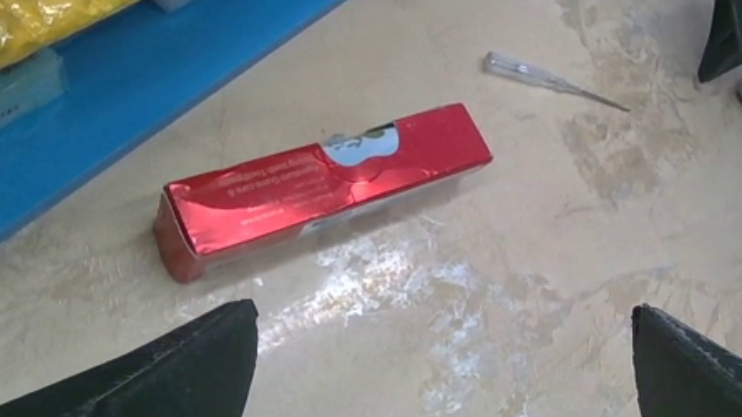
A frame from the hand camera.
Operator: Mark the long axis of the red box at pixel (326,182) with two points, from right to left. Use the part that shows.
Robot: (482,128) and (155,241)
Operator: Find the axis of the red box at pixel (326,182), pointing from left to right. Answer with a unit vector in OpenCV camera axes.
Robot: x=0.83, y=-0.33, z=0.45
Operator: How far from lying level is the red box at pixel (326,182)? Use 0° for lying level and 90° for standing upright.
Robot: 1°
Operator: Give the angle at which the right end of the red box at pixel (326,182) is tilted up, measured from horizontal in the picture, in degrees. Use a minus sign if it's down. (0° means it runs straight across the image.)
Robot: 19
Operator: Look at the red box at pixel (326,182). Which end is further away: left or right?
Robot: right
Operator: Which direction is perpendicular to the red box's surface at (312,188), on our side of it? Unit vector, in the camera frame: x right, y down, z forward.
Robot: x=0.34, y=-0.35, z=-0.87
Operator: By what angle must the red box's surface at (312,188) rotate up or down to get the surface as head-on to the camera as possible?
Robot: turn it 23° down
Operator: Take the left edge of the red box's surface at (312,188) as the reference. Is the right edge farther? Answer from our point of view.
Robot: yes
